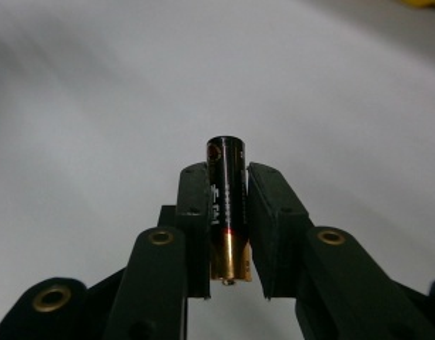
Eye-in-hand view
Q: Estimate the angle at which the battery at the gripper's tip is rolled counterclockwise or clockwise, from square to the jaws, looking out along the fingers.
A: 2° CCW.
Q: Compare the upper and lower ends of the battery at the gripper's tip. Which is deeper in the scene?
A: Upper.
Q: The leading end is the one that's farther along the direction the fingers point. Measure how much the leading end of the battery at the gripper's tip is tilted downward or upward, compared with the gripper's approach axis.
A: 49° up.
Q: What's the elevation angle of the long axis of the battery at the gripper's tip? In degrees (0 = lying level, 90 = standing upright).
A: 6°.
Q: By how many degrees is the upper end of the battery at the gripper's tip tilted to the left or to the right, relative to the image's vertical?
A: 3° left.
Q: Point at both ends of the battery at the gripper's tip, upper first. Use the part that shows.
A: [224, 136] and [232, 283]
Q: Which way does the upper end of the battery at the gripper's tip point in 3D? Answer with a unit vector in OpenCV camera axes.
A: (-0.04, -0.92, 0.39)
